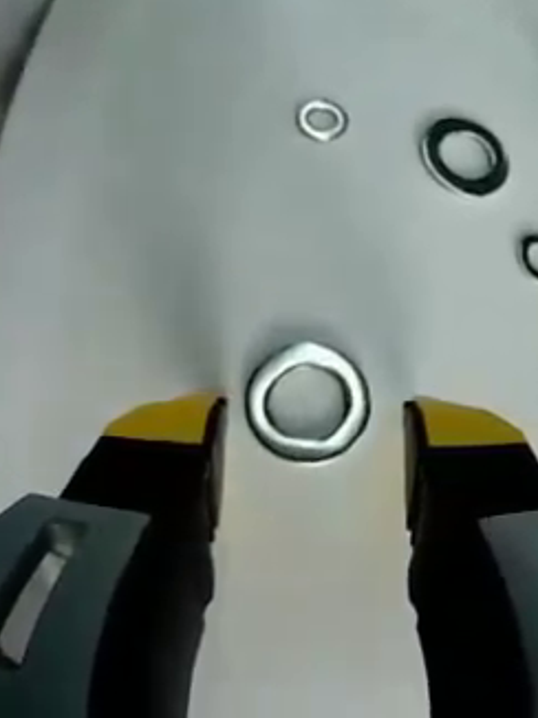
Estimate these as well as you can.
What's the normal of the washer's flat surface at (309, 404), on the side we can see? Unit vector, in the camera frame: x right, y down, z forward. [-0.01, -0.17, -0.99]
